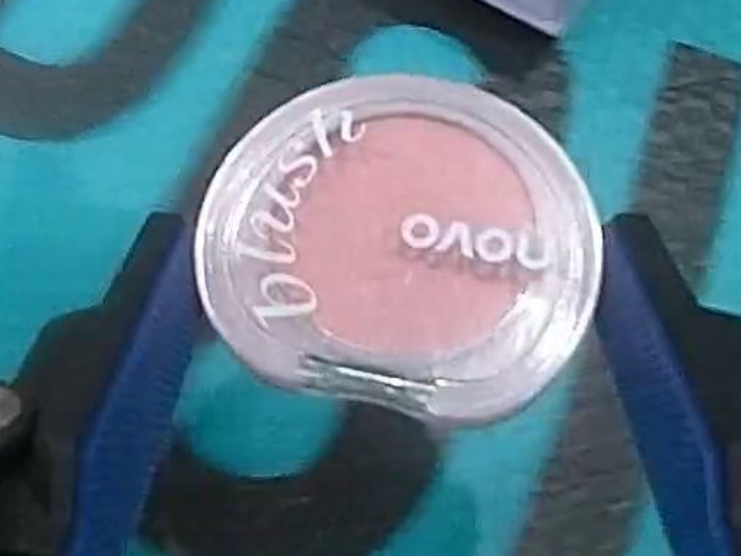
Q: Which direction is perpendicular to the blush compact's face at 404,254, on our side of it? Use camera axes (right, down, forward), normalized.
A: x=-0.03, y=-0.35, z=-0.94
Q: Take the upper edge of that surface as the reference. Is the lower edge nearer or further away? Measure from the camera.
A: Nearer.
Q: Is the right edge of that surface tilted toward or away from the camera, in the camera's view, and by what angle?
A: 0°.
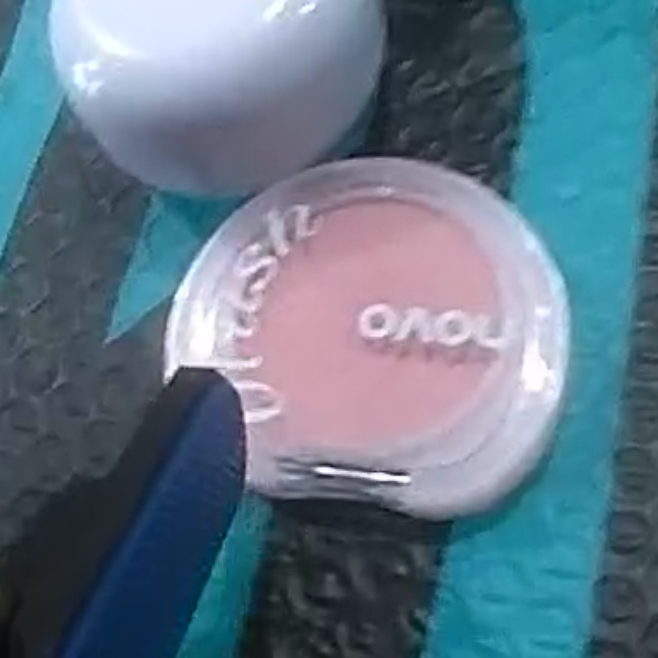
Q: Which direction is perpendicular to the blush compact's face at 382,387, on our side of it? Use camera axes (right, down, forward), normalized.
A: x=-0.25, y=-0.34, z=-0.91
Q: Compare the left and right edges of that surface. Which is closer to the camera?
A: Right.
